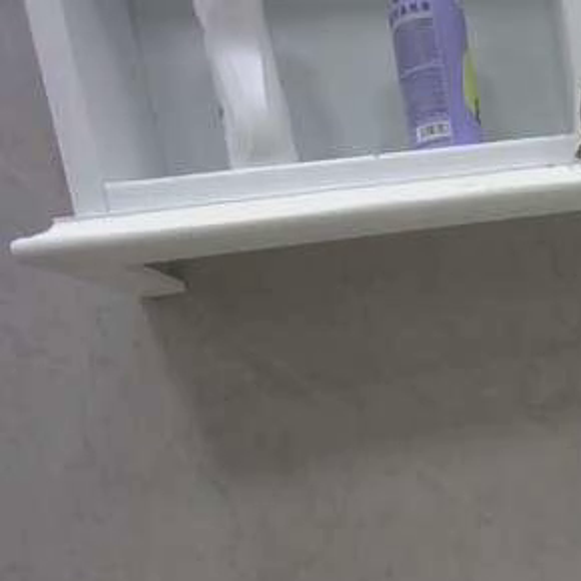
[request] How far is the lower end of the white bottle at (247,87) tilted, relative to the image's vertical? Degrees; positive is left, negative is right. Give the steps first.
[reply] Ends: lower (267,165); upper (224,1)
Result: -15
